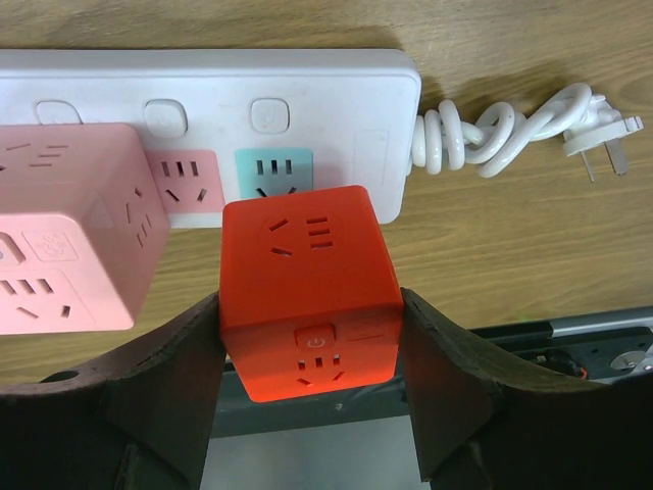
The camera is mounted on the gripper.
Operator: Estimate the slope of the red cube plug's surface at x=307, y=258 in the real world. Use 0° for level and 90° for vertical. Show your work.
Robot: Normal (right, down, forward): (-0.04, -0.66, -0.75)
Up: (0.07, 0.67, -0.74)
Result: 83 degrees
